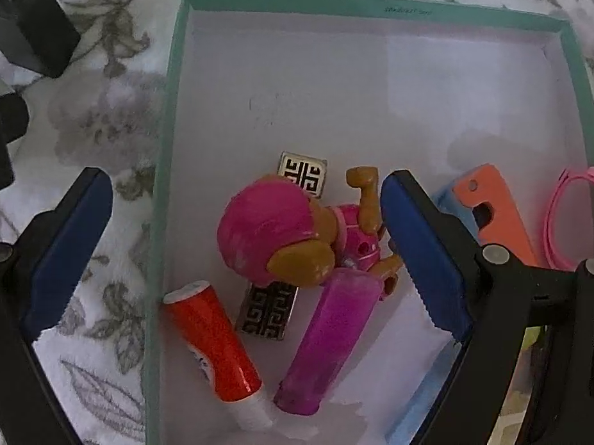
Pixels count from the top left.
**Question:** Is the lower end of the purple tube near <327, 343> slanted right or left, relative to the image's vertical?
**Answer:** left

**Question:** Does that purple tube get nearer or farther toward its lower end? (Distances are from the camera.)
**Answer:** farther

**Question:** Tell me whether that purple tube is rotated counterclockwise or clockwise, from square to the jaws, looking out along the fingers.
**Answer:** clockwise

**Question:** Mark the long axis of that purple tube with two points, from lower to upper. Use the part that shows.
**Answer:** <288, 413> and <361, 270>

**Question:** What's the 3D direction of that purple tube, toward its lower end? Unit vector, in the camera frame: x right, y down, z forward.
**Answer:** (-0.27, 0.88, 0.39)

